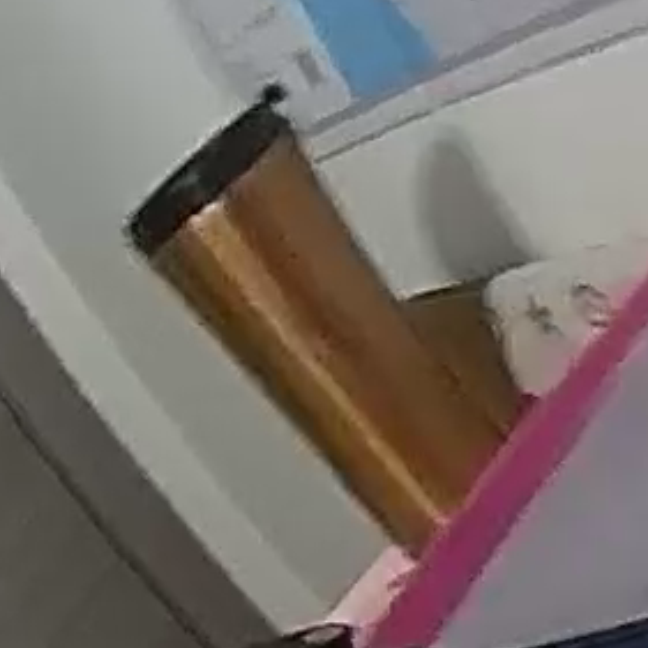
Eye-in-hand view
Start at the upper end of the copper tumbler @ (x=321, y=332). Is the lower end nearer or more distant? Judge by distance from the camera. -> more distant
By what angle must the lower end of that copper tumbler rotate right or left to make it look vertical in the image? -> turn it left by 37 degrees
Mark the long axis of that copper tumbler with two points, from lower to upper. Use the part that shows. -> (x=460, y=506) and (x=194, y=152)
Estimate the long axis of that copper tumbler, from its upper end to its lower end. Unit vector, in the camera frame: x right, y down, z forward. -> x=0.62, y=0.75, z=0.25
